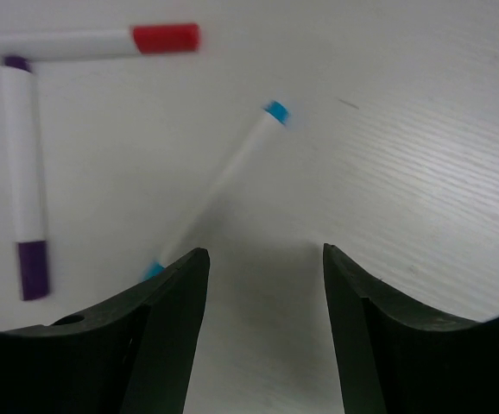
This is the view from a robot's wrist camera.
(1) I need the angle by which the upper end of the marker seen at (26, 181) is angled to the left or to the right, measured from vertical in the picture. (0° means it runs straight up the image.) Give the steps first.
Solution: Ends: upper (16, 56); lower (36, 299)
Result: Left by 5°
